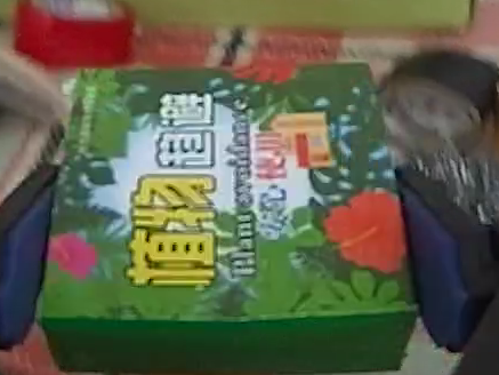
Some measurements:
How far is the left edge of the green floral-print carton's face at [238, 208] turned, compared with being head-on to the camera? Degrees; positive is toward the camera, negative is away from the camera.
-1
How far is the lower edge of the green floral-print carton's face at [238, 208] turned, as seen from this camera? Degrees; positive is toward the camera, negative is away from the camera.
40
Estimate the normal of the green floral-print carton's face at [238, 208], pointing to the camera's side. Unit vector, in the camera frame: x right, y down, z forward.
x=-0.01, y=-0.66, z=-0.75
